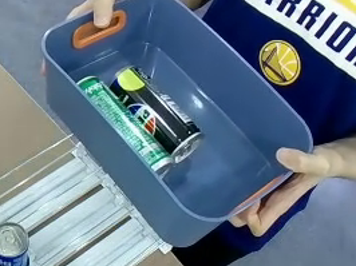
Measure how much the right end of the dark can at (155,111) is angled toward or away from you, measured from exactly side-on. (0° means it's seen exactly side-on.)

toward me by 14 deg

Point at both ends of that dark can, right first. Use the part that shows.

(194,149) and (116,74)

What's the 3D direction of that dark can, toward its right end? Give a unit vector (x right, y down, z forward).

(0.70, 0.69, -0.18)

